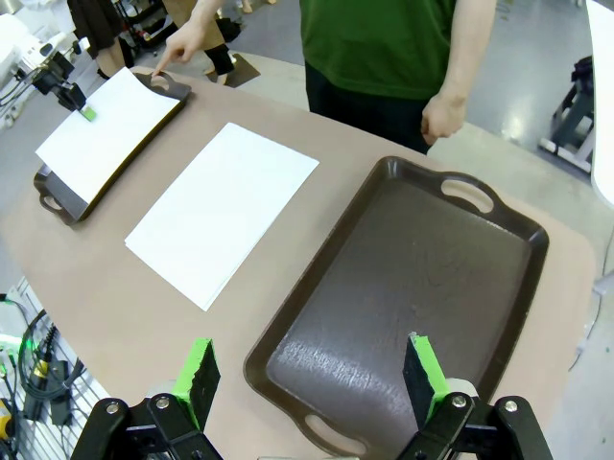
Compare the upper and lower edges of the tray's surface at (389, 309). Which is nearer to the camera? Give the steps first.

Normal (right, down, forward): (-0.15, -0.46, -0.88)
Result: Lower

